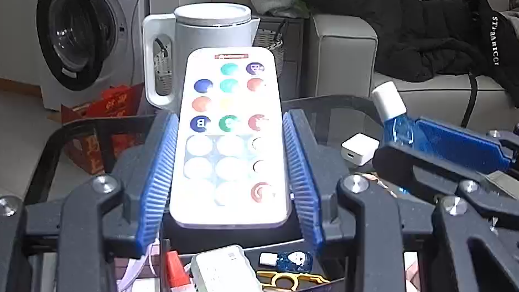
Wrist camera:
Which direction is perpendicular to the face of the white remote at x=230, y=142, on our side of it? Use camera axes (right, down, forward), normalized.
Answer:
x=-0.03, y=-0.53, z=-0.85
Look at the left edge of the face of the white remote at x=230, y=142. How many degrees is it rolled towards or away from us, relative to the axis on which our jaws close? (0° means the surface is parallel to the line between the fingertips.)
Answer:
Away by 6°
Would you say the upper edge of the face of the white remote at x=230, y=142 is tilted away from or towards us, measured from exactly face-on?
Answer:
Away
